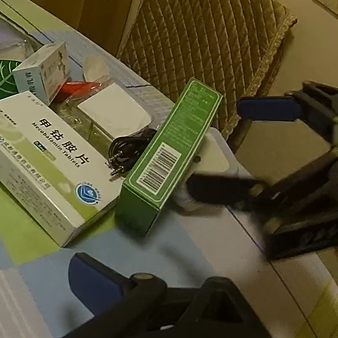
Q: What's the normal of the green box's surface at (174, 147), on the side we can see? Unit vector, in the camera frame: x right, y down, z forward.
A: [0.23, -0.47, -0.85]
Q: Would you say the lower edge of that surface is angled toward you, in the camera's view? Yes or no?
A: Yes
